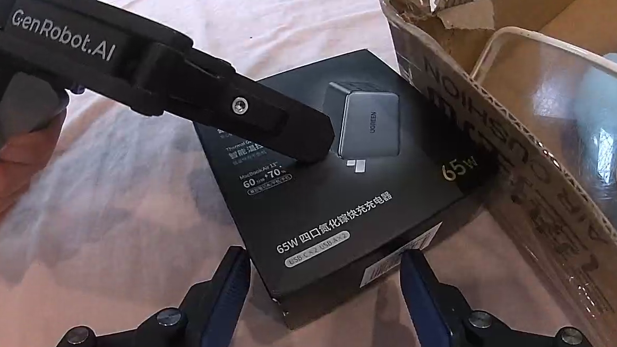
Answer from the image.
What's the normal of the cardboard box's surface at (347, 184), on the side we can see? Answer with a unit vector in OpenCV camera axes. x=-0.02, y=-0.58, z=-0.82
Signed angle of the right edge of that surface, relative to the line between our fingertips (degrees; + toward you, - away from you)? 0
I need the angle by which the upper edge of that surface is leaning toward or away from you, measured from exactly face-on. 33 deg away
